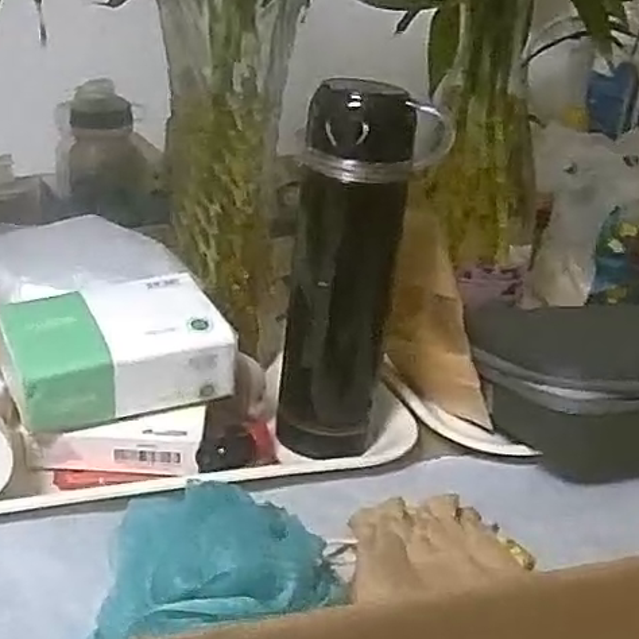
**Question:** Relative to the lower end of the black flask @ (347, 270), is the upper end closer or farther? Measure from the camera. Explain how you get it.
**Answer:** Ends: upper (370, 80); lower (321, 461)
Axis, lower to upper (right, down, forward): (0.12, -0.91, -0.39)
Result: Closer

